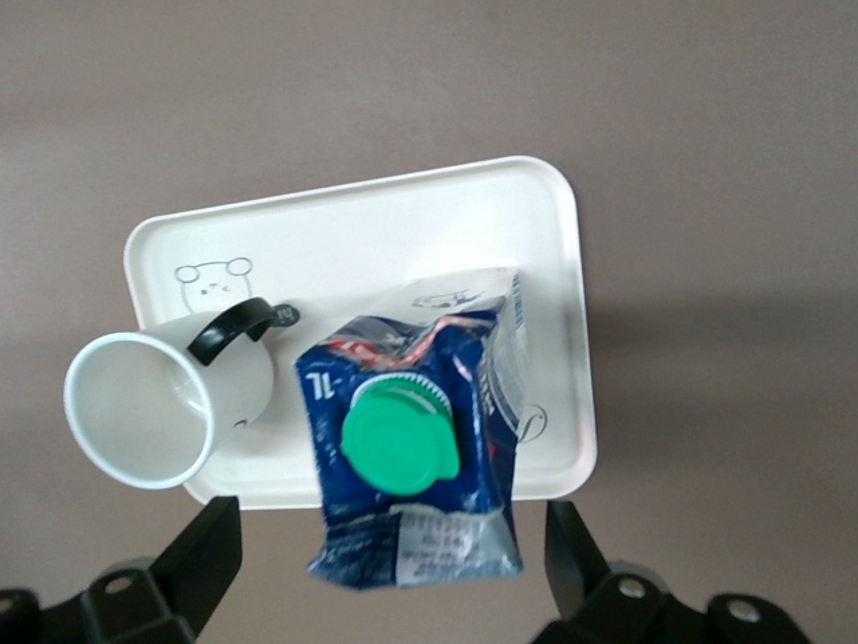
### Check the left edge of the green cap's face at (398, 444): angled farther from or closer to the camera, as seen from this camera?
farther

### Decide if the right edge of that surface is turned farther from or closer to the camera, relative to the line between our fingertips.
closer

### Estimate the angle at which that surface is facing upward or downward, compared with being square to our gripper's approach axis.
5 deg down

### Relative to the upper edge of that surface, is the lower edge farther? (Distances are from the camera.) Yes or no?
yes

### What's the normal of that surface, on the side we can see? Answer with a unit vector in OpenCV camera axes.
[-0.29, 0.20, -0.94]

